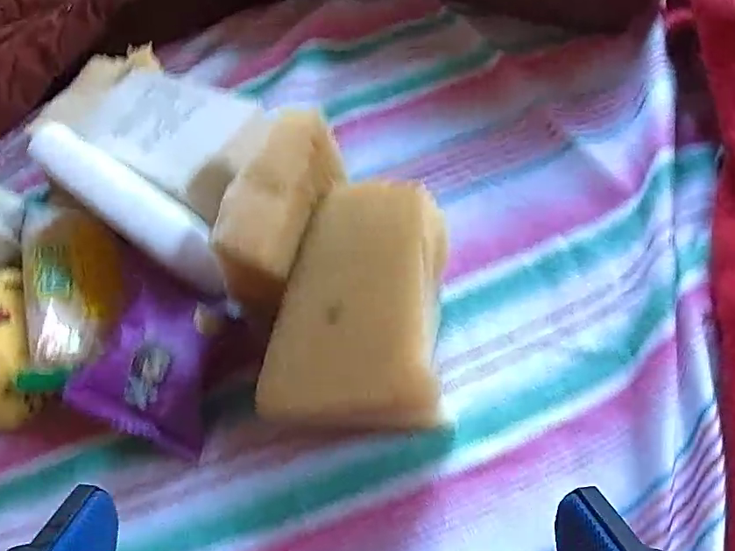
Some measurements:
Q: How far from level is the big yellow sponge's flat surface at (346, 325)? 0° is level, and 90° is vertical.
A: 14°
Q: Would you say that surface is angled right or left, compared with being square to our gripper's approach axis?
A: left
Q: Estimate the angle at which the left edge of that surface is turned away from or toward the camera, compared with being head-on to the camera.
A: away by 23°
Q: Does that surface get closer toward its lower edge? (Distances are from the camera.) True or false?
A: true
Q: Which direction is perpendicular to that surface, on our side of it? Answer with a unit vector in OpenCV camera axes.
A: [-0.34, -0.39, -0.85]
